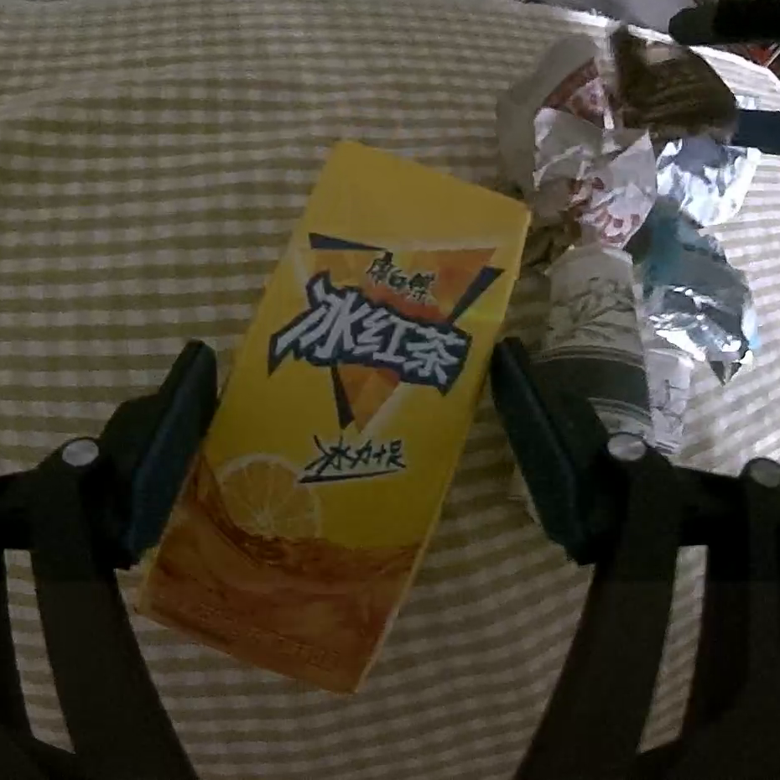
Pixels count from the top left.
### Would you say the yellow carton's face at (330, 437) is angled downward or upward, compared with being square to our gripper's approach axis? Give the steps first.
Normal (right, down, forward): (0.15, -0.12, -0.98)
Fingers: (-0.07, -0.57, 0.82)
Result: Up

